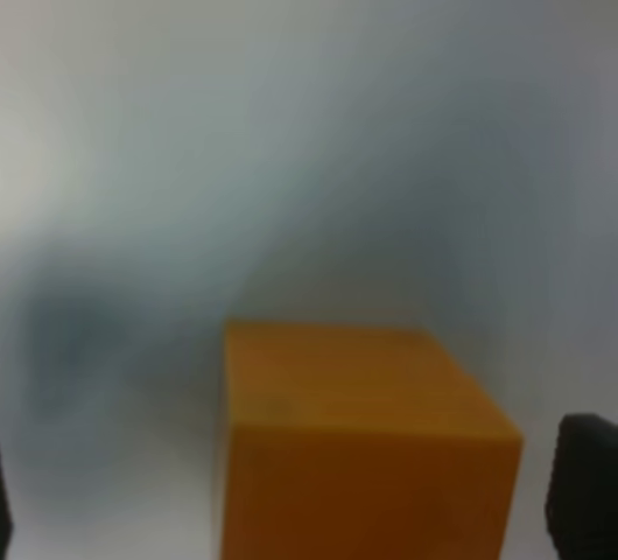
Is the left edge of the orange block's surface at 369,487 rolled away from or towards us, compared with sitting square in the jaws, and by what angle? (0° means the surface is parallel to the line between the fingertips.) 4° towards
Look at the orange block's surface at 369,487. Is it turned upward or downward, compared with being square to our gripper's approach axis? up
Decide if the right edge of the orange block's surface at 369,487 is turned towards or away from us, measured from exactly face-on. away
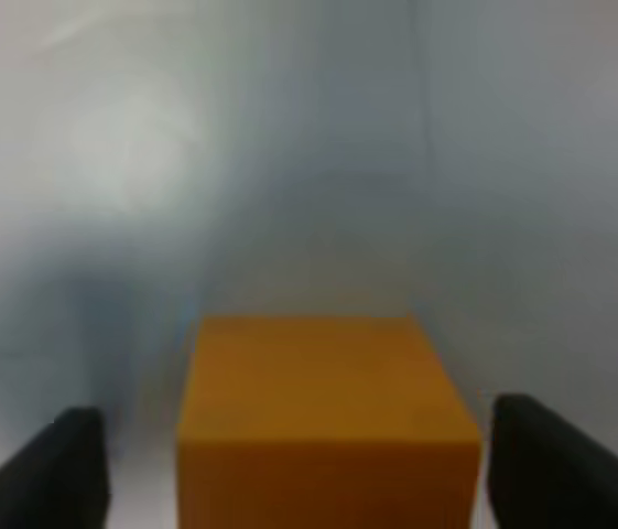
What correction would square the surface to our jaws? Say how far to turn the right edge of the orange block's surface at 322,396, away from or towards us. turn it 1° towards us
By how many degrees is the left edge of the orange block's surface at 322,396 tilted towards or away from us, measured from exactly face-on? 5° towards
